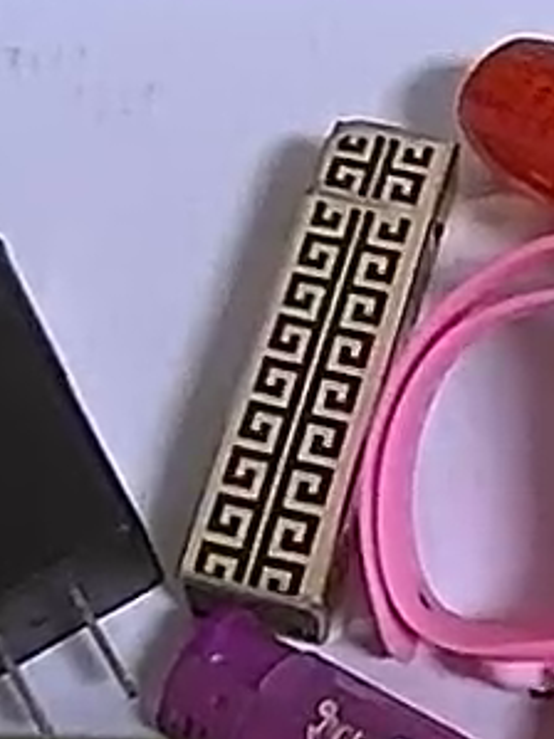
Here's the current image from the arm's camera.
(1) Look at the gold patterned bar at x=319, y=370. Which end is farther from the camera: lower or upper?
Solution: upper
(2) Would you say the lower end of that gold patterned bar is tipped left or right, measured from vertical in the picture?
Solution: left
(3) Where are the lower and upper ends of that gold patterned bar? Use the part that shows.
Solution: x=233, y=613 and x=407, y=128
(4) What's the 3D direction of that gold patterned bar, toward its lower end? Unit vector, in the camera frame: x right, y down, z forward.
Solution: [-0.31, 0.84, -0.43]
